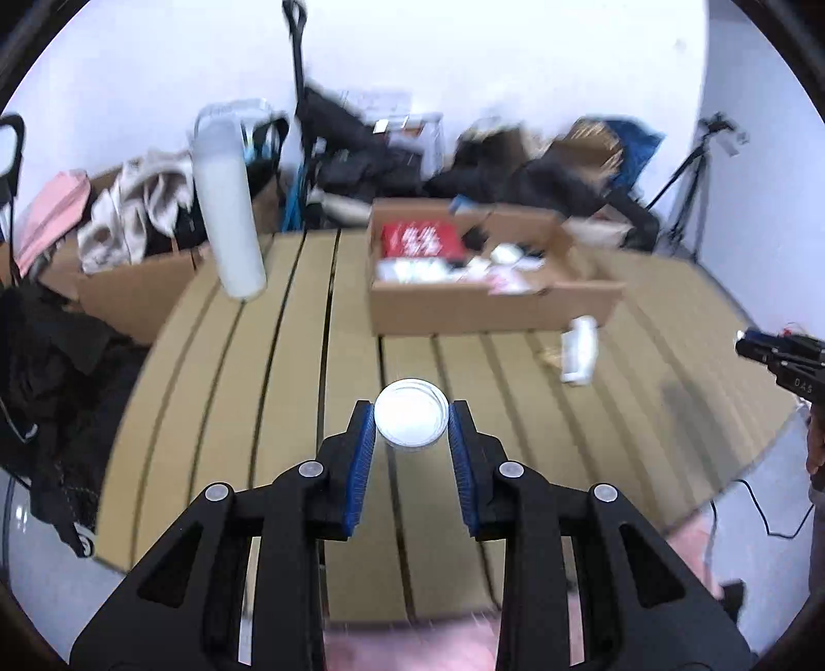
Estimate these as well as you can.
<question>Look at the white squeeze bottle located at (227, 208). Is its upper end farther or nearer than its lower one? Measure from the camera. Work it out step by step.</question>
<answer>Ends: upper (213, 118); lower (251, 298)
Axis, lower to upper (right, down, forward): (0.08, -0.69, -0.72)
Result: Nearer.</answer>
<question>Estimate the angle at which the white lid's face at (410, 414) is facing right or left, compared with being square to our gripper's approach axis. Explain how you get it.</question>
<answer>Normal (right, down, forward): (0.02, -0.44, -0.90)
Fingers: (-0.02, -0.28, 0.96)
Result: 0 deg.</answer>
